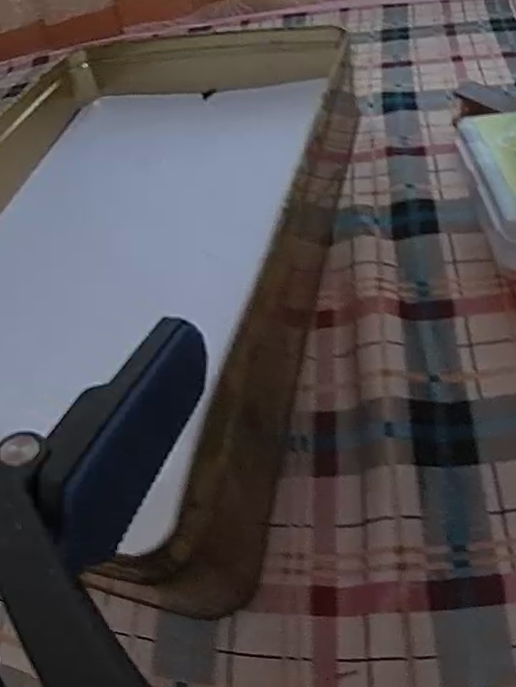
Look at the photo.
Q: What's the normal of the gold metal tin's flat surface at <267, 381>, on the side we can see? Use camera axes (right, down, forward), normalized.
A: (0.93, 0.04, -0.36)
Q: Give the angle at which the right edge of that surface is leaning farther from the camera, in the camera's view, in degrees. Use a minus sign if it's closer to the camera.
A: 70
